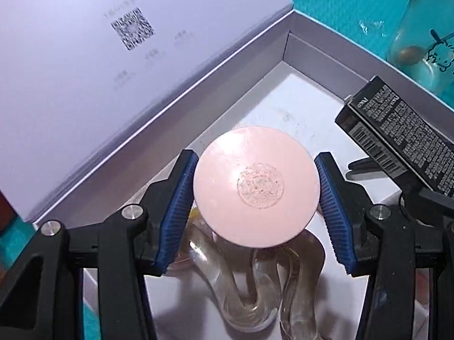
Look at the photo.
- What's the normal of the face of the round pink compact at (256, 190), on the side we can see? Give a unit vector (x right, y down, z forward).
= (-0.02, -0.27, -0.96)
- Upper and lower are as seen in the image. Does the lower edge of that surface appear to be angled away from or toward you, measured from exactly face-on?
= Toward me
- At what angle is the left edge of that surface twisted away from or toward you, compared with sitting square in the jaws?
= 3° toward me
